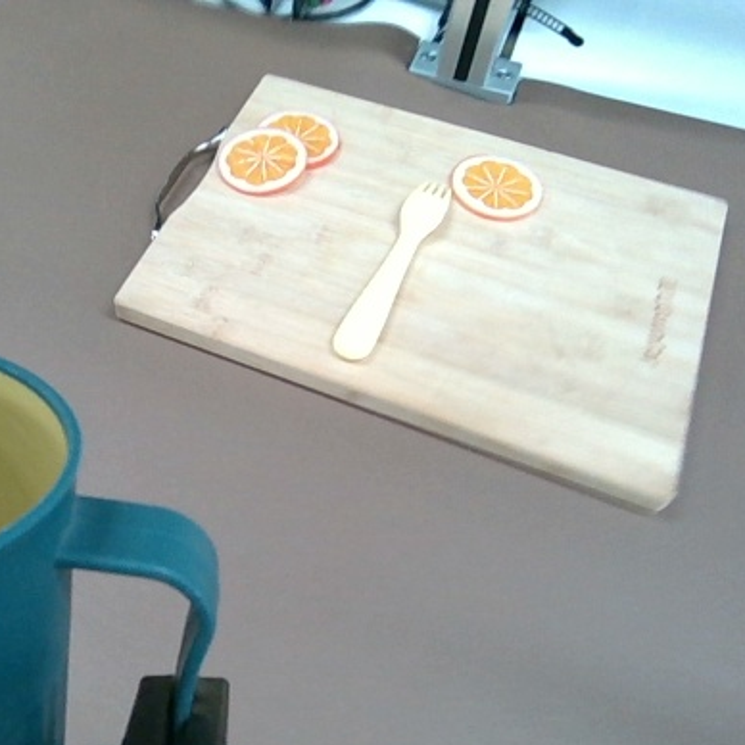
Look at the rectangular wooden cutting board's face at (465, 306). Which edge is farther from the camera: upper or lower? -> The upper edge.
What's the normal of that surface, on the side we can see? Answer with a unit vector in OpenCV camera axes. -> x=0.15, y=-0.57, z=-0.81
